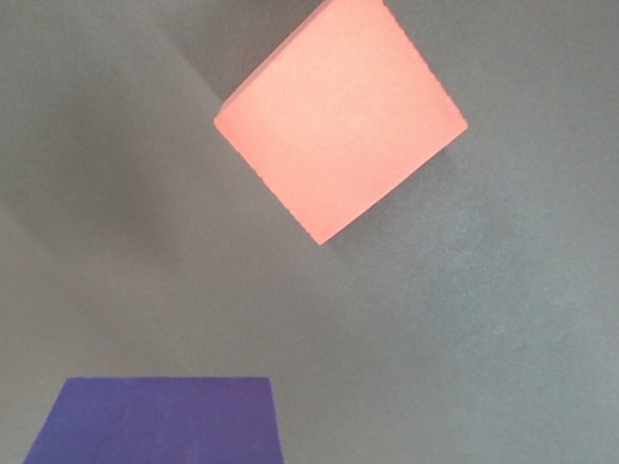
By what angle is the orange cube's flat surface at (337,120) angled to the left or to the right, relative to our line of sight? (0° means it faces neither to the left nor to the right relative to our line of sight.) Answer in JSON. {"direction": "right", "degrees": 6}
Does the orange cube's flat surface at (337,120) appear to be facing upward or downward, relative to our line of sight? down
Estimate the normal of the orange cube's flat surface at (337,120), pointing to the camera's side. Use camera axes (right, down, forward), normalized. x=0.06, y=0.33, z=-0.94
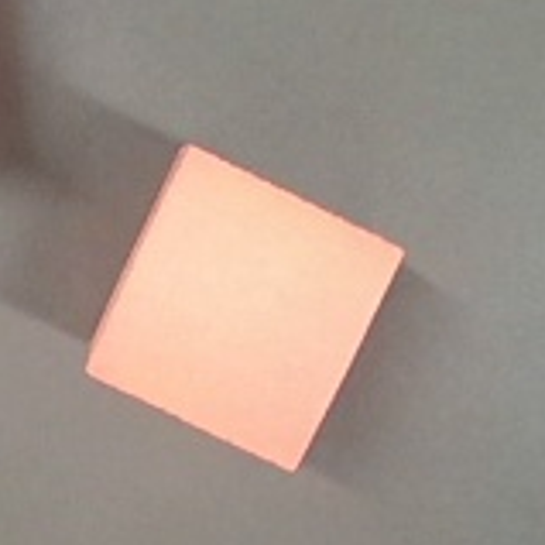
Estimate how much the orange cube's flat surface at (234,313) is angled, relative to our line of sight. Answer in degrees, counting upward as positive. -7
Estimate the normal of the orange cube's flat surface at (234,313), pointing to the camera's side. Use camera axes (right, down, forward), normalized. x=0.09, y=0.09, z=-0.99
